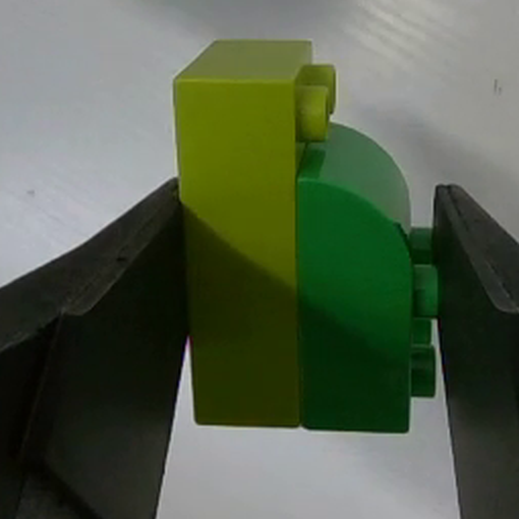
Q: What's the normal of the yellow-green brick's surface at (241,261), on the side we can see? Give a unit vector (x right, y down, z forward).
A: (-0.17, 0.43, -0.88)
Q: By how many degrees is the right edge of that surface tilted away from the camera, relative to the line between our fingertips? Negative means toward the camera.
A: -4
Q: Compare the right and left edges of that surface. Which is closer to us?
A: right
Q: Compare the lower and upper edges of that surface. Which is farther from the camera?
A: lower
